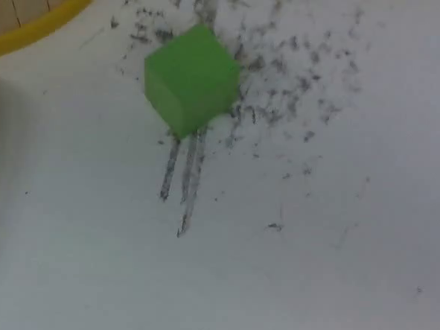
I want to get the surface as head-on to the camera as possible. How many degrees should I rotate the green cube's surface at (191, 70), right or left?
0 degrees.

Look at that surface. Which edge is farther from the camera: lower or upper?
Upper.

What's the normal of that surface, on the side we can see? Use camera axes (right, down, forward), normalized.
(0.05, -0.41, -0.91)

